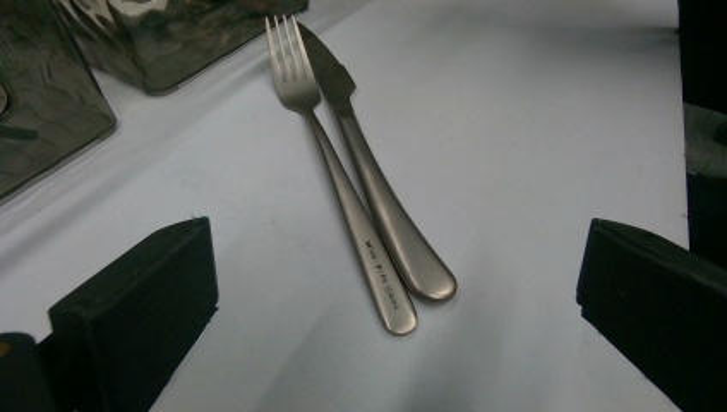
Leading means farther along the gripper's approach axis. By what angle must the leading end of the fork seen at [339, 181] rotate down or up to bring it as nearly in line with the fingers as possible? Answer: Turn it 35° down.
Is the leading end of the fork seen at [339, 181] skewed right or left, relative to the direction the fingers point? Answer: Left.
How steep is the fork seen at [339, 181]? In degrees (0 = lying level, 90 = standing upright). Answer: 0°.
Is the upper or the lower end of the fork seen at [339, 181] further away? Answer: The upper end.
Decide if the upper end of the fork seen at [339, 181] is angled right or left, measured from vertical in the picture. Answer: Left.
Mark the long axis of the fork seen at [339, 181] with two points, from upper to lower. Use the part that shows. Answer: [267, 17] and [407, 333]
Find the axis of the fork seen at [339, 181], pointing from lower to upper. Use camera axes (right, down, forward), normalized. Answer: x=-0.35, y=-0.75, z=0.56
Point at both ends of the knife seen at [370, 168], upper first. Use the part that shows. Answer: [304, 20] and [431, 307]
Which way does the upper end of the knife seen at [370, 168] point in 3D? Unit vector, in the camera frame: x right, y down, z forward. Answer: x=-0.30, y=-0.75, z=0.59
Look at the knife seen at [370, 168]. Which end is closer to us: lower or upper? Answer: The lower end.
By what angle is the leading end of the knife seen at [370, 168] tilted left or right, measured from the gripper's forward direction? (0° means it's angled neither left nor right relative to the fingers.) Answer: 21° left.
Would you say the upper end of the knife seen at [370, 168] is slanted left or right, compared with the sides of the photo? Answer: Left.
